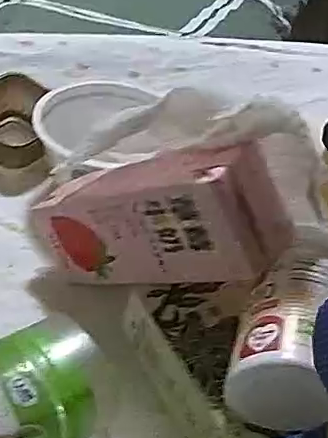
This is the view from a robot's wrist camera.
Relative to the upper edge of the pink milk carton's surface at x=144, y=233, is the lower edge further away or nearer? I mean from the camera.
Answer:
Further away
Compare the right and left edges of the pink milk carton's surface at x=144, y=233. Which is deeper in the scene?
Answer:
Left
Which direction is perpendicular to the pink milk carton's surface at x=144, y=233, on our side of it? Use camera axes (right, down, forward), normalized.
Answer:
x=-0.53, y=0.53, z=-0.66
